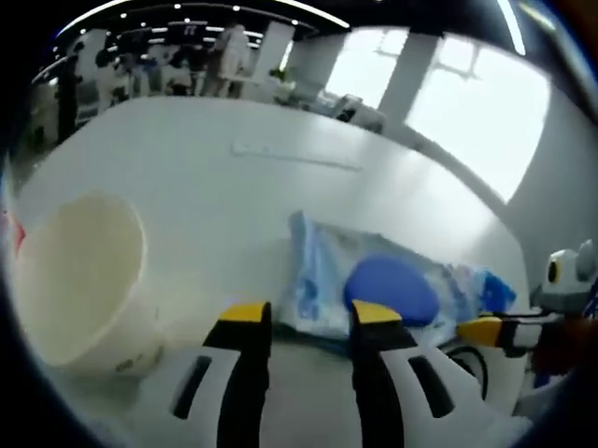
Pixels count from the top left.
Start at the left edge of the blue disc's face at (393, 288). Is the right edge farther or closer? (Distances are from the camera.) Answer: farther
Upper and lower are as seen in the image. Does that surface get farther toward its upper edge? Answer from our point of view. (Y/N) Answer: Y
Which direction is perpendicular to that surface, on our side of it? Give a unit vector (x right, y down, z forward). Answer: x=0.28, y=-0.68, z=-0.67
